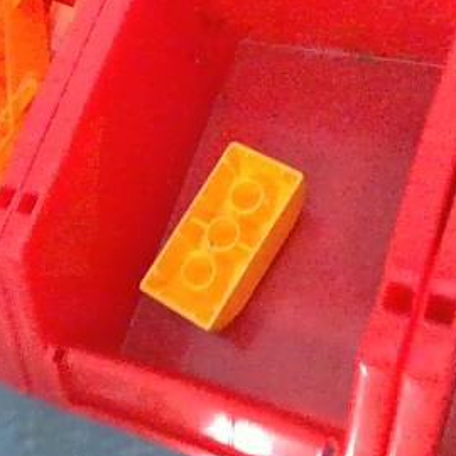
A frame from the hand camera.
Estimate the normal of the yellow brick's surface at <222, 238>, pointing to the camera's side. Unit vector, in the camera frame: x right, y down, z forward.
(-0.26, -0.32, -0.91)
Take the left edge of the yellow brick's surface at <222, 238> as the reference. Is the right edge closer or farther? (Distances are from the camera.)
Closer.
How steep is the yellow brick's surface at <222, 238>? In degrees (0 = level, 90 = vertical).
3°.
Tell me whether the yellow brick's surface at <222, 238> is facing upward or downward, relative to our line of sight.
Up.
